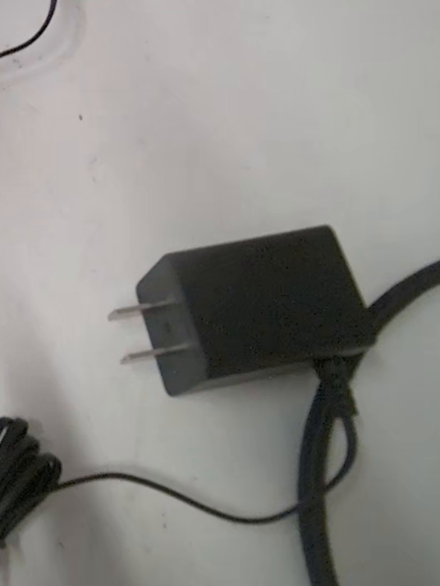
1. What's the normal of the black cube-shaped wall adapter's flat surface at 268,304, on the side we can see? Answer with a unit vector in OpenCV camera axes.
x=0.46, y=-0.35, z=-0.82
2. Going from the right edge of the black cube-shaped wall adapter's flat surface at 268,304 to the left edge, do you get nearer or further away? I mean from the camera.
nearer
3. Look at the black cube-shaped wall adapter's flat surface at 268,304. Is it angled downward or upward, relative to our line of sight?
up
